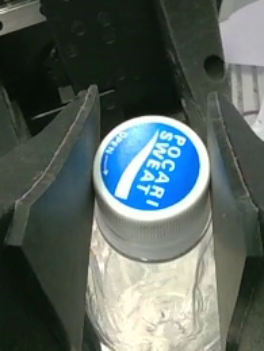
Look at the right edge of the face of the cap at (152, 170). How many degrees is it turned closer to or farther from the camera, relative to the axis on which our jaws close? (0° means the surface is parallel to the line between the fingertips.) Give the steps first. Normal (right, down, forward): (-0.08, -0.44, -0.90)
Line between the fingertips: (1.00, 0.01, -0.09)
Result: 0°
